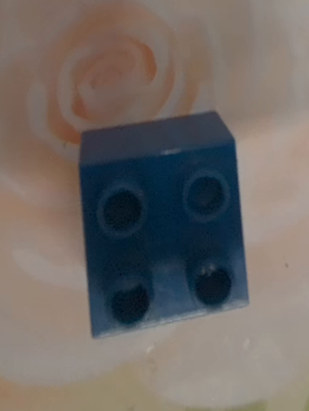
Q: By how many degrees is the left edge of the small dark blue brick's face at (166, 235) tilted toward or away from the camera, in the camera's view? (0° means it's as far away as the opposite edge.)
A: 6 degrees toward the camera
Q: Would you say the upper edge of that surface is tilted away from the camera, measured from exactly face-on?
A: No
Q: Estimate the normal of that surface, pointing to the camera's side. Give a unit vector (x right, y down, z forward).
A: (0.07, 0.33, -0.94)
